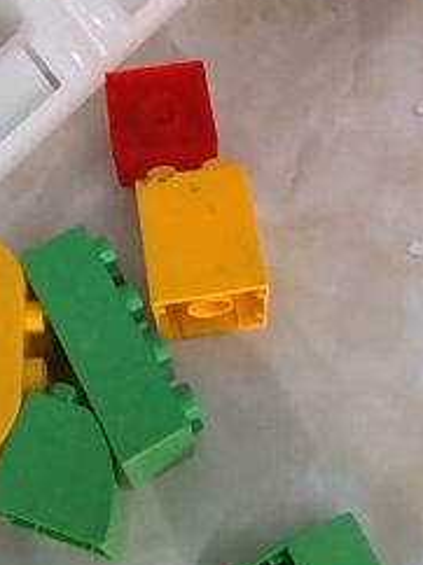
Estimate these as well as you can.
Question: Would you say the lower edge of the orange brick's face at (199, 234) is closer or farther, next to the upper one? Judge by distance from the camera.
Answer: closer

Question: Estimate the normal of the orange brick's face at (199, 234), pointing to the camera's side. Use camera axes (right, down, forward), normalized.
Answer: x=-0.03, y=-0.37, z=-0.93

